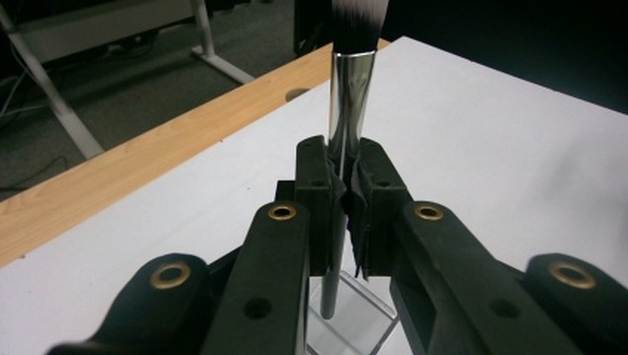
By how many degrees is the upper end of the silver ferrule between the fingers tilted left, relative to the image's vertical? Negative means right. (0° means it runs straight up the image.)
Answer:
-7
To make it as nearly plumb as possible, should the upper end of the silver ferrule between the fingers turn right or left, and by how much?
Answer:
0 degrees
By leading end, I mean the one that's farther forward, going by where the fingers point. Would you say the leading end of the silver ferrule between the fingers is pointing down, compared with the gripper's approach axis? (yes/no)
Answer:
yes
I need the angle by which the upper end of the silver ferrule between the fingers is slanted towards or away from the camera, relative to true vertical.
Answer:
away by 11 degrees
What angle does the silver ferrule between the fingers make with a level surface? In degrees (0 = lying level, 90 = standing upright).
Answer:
79 degrees
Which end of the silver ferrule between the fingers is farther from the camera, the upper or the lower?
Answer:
lower
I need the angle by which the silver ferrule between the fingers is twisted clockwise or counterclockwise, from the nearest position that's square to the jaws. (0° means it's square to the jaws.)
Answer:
clockwise by 3 degrees
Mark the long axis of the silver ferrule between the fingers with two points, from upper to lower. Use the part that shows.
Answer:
(355, 49) and (339, 178)
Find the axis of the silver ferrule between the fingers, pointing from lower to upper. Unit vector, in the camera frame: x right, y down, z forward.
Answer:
(0.06, -0.80, -0.59)
